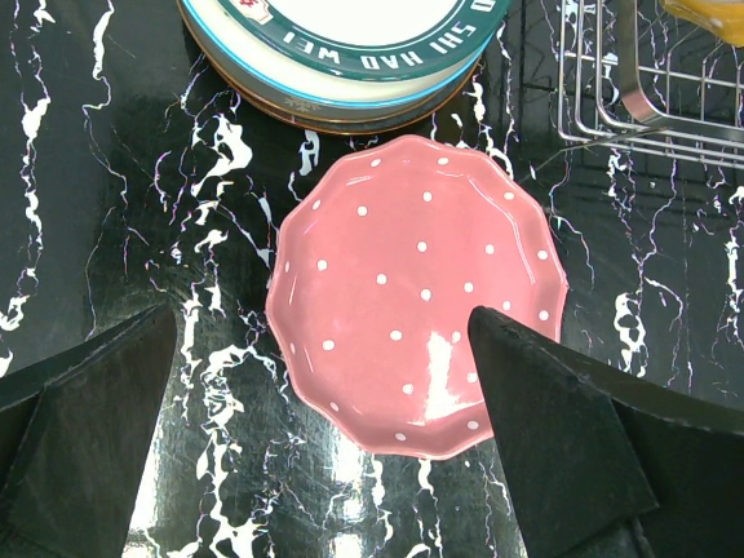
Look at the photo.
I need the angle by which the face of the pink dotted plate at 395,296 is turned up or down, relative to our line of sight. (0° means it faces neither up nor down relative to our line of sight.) 0°
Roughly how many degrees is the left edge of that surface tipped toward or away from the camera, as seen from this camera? 22° toward
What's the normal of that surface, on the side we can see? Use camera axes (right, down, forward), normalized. x=0.32, y=-0.03, z=-0.95
